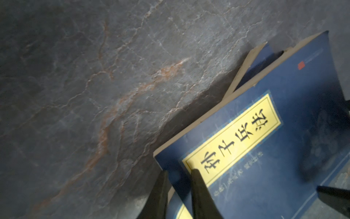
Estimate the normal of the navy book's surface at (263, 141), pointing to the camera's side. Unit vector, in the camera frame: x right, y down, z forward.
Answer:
(0.18, 0.03, -0.98)
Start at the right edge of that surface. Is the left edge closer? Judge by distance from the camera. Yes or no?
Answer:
Yes.
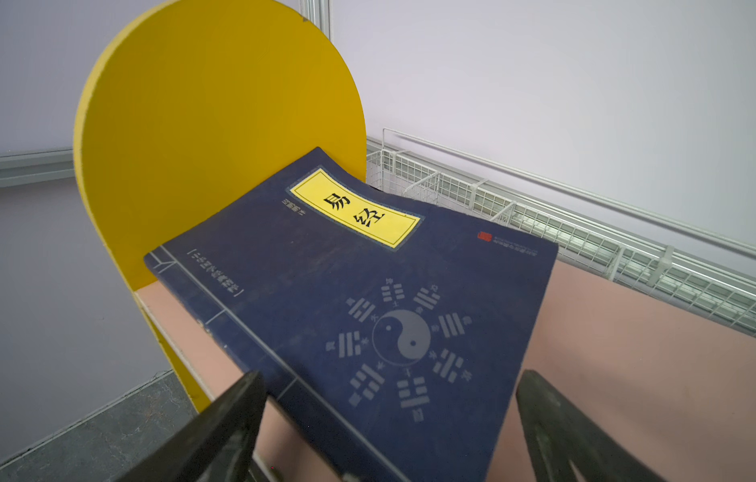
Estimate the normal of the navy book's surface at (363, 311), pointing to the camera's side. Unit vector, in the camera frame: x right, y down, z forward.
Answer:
(-0.02, -0.69, -0.73)
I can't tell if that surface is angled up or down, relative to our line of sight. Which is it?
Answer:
Up.
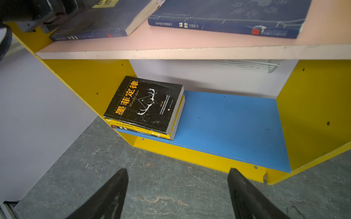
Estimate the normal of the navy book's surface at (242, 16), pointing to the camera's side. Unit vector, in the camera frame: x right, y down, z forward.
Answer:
(-0.29, -0.51, -0.81)
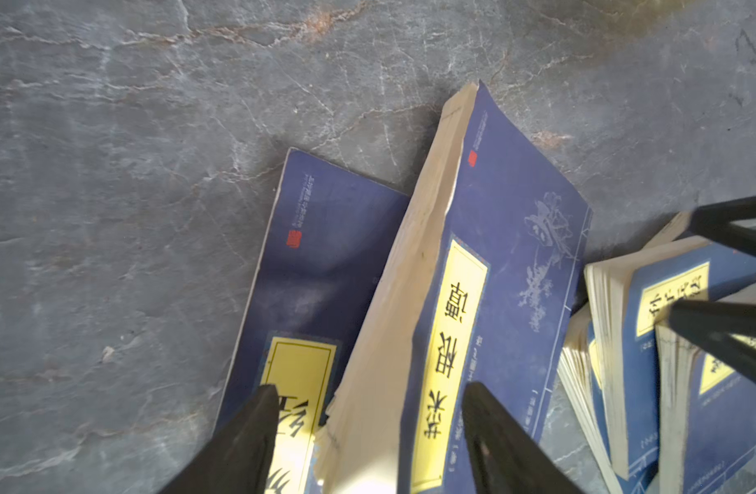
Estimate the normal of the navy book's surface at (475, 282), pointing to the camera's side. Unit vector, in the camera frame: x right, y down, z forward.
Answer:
(0.58, -0.01, -0.82)
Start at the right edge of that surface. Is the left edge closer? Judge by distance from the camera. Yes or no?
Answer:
Yes.
